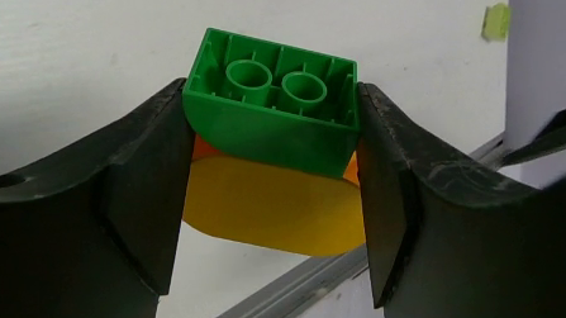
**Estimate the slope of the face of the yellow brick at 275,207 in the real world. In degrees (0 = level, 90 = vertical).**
56 deg

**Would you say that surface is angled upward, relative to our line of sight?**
no

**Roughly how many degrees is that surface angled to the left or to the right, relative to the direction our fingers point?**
to the left by 2 deg

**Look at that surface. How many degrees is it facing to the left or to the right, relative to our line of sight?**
to the left by 7 deg

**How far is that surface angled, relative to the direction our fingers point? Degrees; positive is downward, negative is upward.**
-17

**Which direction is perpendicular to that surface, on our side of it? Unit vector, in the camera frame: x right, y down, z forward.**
x=-0.06, y=0.73, z=-0.68

